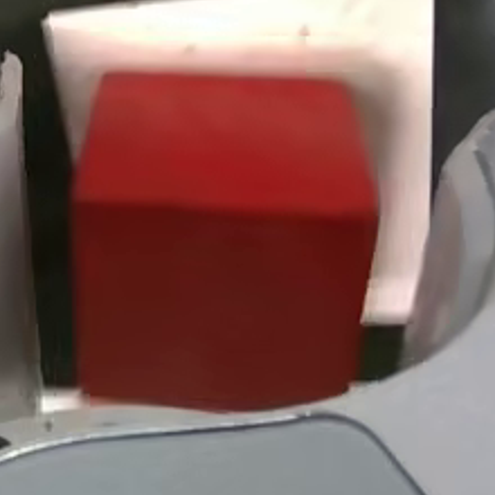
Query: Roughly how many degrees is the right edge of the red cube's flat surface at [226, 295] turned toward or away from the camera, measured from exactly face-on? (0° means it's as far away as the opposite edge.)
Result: 0°
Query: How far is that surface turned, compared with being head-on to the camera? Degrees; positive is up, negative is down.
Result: -34
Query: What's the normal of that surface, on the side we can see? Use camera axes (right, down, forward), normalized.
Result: (0.03, 0.51, -0.86)
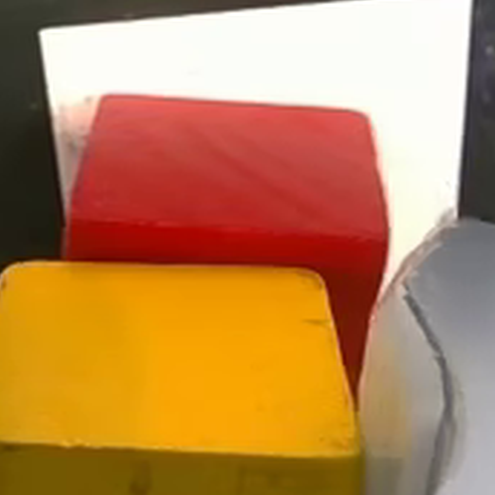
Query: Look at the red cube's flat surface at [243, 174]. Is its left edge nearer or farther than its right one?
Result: nearer
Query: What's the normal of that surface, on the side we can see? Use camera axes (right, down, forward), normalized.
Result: (0.10, -0.87, -0.47)
